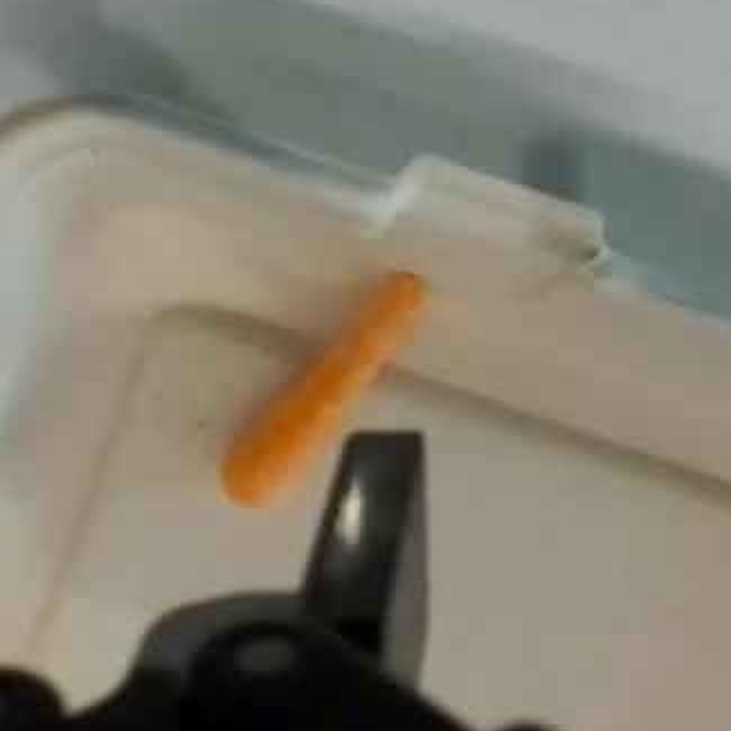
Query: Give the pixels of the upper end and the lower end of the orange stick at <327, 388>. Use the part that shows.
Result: <422, 279> and <231, 500>
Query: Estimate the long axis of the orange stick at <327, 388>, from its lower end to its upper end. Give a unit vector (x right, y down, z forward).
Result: (0.64, -0.75, -0.14)
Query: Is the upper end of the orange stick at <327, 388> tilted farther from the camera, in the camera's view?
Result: No
